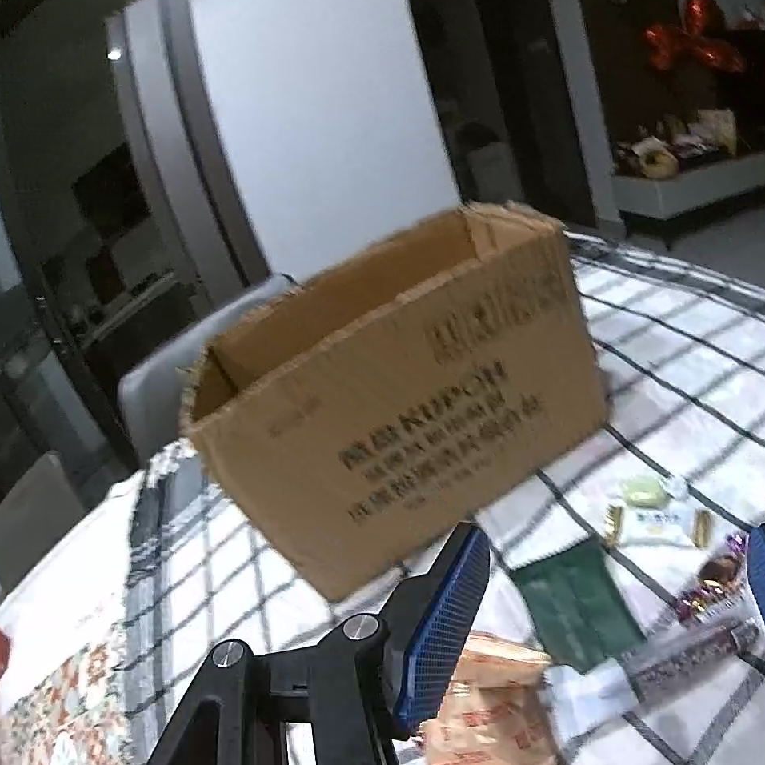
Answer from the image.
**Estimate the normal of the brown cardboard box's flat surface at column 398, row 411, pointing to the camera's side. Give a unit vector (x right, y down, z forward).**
[0.25, 0.40, -0.88]

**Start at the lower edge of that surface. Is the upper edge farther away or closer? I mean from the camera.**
Closer.

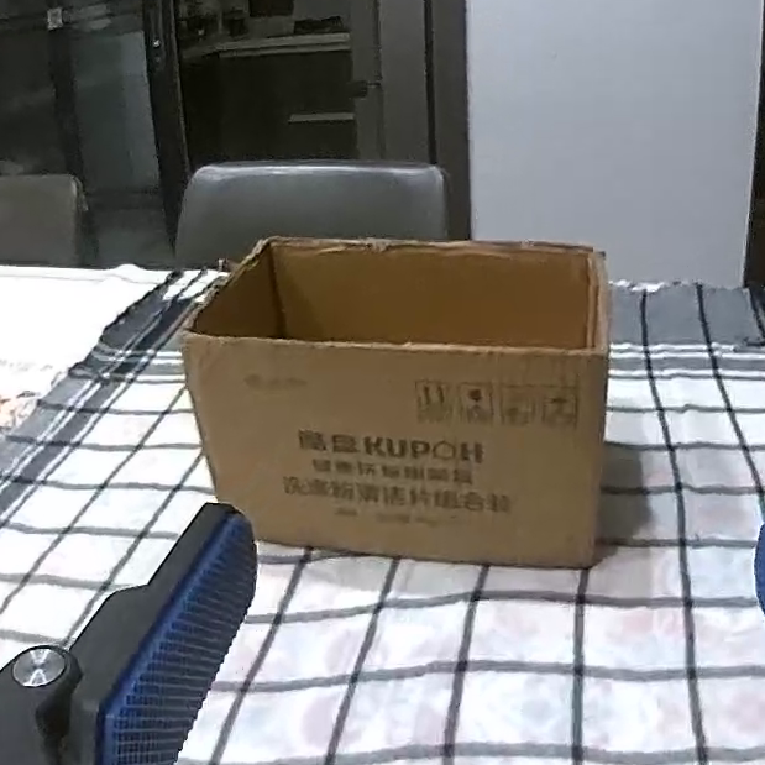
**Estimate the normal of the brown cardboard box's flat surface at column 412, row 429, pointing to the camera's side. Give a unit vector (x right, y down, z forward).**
[-0.23, 0.53, -0.81]

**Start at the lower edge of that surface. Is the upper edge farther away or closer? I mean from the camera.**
Closer.

